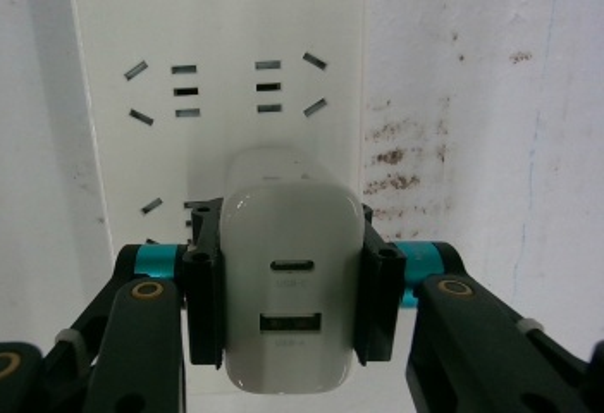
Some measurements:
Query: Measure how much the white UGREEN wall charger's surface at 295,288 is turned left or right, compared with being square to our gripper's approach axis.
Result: 0 degrees.
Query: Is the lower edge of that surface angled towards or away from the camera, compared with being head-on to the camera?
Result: Away.
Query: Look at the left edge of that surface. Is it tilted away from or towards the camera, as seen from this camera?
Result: Towards.
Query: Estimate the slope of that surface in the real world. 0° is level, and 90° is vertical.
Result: 2 degrees.
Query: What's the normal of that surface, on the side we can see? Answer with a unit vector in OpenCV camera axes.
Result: (0.16, 0.27, -0.95)
